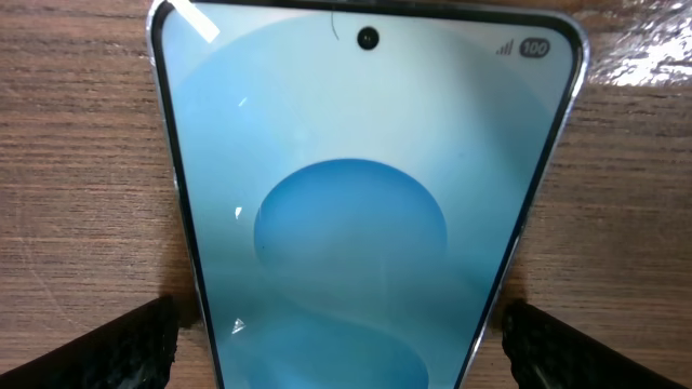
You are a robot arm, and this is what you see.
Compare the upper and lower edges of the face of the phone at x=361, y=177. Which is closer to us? upper
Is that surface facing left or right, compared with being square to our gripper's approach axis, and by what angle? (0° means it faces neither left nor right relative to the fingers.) 1° right
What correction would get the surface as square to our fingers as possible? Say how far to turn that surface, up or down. turn it 1° up
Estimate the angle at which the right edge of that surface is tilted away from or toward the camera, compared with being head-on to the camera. 3° away
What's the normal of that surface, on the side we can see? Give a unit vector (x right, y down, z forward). [0.01, 0.46, -0.89]
